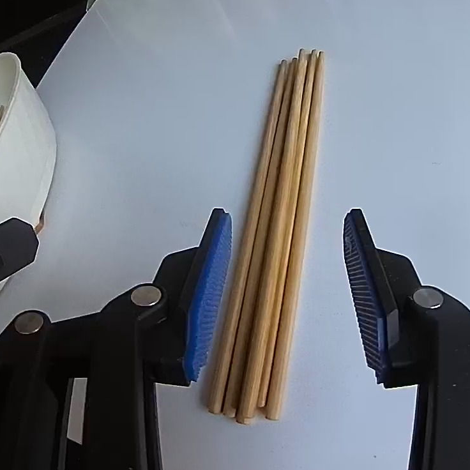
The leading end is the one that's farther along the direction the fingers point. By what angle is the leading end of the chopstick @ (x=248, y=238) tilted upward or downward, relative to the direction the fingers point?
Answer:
38 degrees upward.
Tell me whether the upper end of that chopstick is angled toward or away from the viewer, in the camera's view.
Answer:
Away from the viewer.
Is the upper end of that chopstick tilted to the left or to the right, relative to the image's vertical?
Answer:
To the right.
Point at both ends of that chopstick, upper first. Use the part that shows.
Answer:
(x=285, y=60) and (x=214, y=413)
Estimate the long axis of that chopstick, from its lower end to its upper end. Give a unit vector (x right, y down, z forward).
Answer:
x=0.20, y=-0.91, z=0.36
